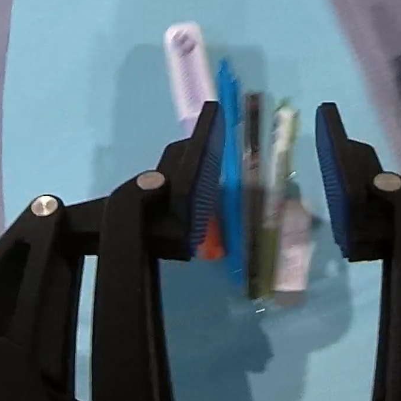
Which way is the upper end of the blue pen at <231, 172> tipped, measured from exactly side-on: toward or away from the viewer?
Away from the viewer
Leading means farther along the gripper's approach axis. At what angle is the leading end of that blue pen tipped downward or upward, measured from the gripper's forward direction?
Upward by 39°
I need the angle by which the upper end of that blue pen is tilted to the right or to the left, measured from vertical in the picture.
To the left by 2°
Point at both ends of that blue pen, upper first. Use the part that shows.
<230, 59> and <236, 284>
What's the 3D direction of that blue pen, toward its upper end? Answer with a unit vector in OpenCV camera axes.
x=0.01, y=-0.99, z=0.13
